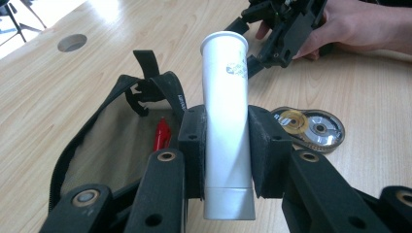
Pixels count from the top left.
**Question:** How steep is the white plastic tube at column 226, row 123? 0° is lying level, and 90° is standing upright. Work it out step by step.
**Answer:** Ends: lower column 229, row 219; upper column 224, row 31
Axis, upper to lower (right, down, forward): x=-0.01, y=0.96, z=-0.29
Up: x=-0.06, y=-0.57, z=-0.82
Result: 17°.

